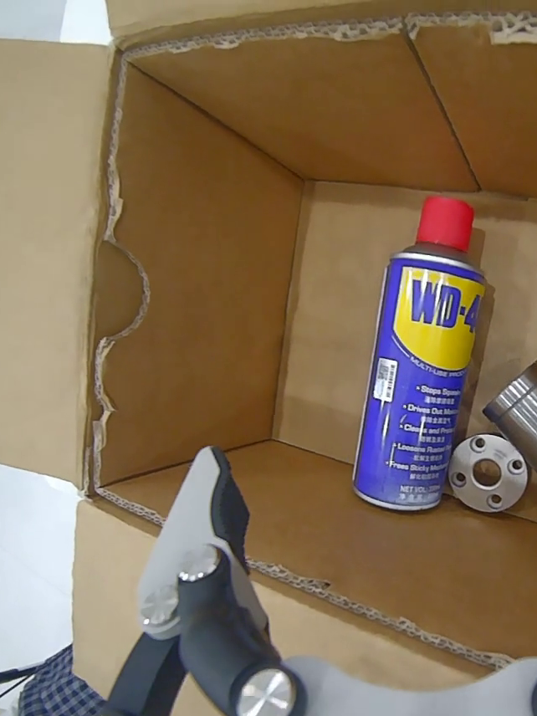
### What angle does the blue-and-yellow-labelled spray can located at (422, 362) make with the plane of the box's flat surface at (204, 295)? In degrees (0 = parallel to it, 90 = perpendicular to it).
2 degrees

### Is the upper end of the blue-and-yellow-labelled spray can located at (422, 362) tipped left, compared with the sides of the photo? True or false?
false

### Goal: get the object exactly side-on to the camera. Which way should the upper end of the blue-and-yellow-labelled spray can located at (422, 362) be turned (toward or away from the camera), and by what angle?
turn it away from the camera by 4 degrees

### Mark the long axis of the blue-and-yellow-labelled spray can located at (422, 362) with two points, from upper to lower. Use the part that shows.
(448, 197) and (398, 512)

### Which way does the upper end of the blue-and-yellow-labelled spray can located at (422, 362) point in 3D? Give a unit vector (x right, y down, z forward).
(0.10, -0.99, -0.10)

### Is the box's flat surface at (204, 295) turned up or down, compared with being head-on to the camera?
down

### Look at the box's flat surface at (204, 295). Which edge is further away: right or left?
the right edge

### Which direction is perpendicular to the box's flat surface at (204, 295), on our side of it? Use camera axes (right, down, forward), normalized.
(0.76, 0.18, -0.63)

